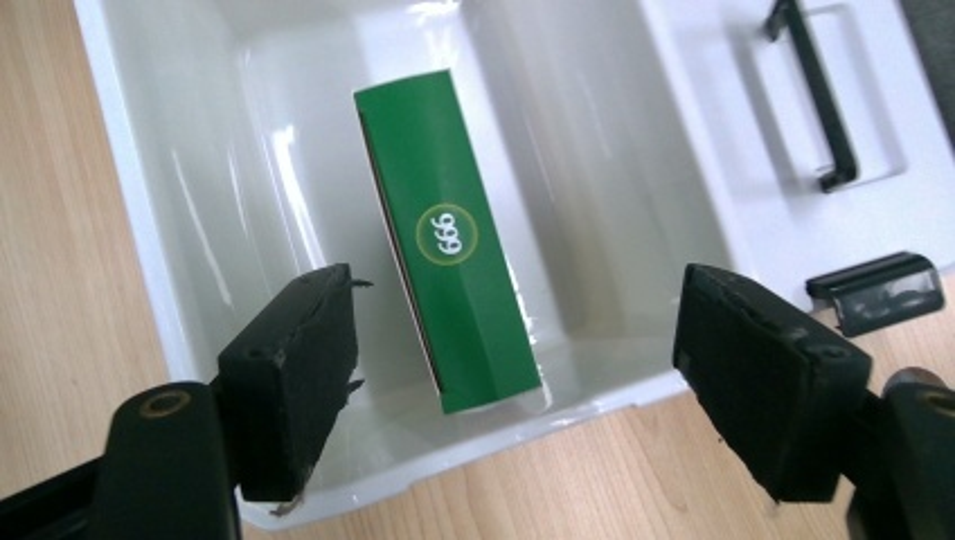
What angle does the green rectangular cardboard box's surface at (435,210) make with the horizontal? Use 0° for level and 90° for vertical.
1 degree
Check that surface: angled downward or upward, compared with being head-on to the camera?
Up
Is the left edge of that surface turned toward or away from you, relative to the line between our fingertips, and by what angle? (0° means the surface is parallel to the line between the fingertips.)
4 degrees toward
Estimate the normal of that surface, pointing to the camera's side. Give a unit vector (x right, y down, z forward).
[0.07, -0.10, -0.99]
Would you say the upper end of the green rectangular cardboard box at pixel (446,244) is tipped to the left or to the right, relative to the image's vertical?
Left
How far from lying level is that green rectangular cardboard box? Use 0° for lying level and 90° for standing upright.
1 degree
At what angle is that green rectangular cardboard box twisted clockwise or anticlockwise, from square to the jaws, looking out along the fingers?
17 degrees anticlockwise
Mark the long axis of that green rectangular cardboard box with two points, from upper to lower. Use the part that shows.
(400,81) and (490,401)
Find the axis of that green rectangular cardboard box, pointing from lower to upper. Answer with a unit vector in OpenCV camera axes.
[-0.27, -0.96, 0.06]
